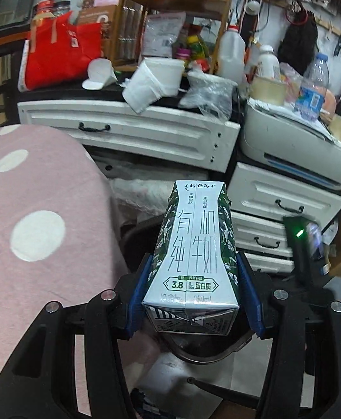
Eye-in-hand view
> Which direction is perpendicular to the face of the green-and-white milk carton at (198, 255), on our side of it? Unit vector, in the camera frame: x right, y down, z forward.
[-0.09, -0.80, -0.59]
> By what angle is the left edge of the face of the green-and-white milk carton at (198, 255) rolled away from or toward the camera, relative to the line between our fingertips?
away by 1°
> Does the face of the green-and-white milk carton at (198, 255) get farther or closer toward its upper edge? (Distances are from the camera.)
farther
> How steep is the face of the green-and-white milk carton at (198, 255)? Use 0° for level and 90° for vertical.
15°
